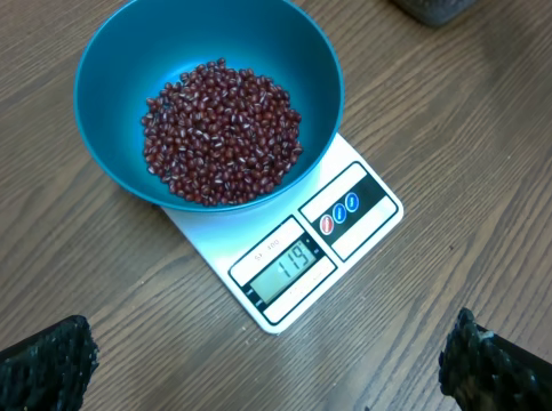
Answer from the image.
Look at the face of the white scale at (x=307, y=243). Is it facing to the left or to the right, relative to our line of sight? To the right
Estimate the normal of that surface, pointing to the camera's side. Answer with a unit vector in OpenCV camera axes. (0.10, -0.21, -0.97)
